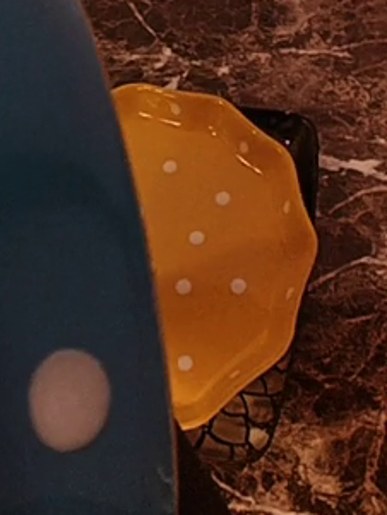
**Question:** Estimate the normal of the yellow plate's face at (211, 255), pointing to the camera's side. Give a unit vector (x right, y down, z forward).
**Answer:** x=-0.19, y=-0.33, z=-0.93

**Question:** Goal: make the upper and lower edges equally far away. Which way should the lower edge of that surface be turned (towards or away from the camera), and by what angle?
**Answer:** turn it away from the camera by 20°

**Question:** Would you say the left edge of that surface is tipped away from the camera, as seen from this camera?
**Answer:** yes

